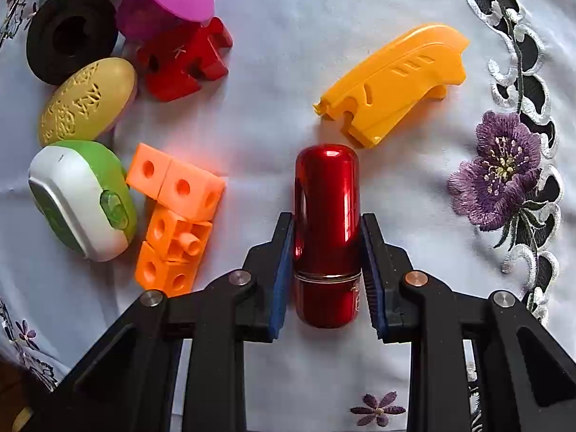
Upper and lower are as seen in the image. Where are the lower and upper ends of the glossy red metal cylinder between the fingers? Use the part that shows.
(x=326, y=328) and (x=328, y=143)
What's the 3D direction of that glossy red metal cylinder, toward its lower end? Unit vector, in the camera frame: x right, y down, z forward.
[-0.02, 1.00, 0.04]
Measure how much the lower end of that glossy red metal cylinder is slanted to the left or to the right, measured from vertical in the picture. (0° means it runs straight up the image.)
0°
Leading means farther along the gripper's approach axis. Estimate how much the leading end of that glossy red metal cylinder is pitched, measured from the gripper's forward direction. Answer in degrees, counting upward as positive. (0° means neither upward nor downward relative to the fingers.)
64
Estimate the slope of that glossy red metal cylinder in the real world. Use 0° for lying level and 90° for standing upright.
5°
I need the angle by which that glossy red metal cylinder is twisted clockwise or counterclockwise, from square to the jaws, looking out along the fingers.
0°
